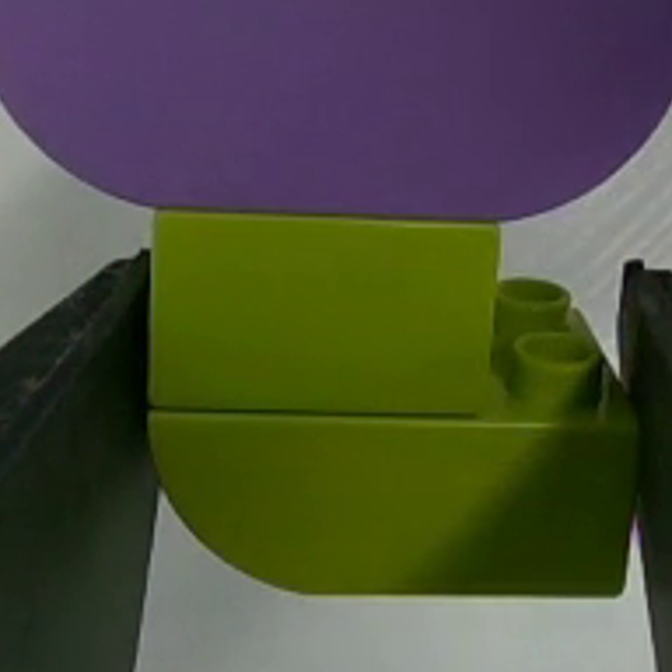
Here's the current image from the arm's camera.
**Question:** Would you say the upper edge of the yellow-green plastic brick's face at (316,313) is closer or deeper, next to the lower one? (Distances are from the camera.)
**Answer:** Closer.

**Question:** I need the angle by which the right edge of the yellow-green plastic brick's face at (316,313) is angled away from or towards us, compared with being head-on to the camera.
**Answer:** 1° away.

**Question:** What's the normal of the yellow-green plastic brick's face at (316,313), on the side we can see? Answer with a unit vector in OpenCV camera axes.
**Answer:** [0.03, 0.39, -0.92]

